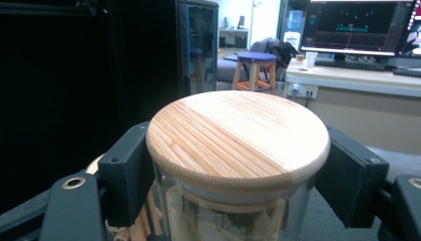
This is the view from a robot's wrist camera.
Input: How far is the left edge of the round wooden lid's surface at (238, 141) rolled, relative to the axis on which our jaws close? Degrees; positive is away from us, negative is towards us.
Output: 1
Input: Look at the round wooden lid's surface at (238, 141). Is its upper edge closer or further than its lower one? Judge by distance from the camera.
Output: further
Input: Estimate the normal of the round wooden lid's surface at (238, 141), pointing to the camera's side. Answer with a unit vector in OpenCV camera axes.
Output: (-0.02, -0.87, -0.49)
